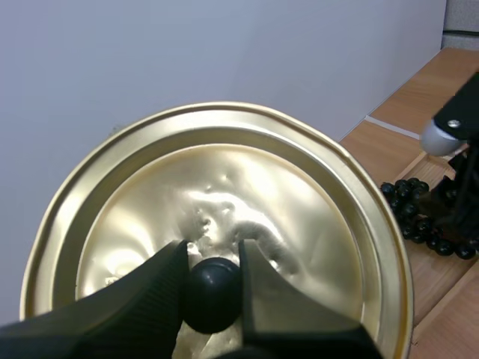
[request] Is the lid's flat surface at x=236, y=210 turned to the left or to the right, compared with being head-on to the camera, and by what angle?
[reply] To the left by 2°
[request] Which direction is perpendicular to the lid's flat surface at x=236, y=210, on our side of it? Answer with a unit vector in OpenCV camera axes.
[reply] [-0.02, -0.16, -0.99]
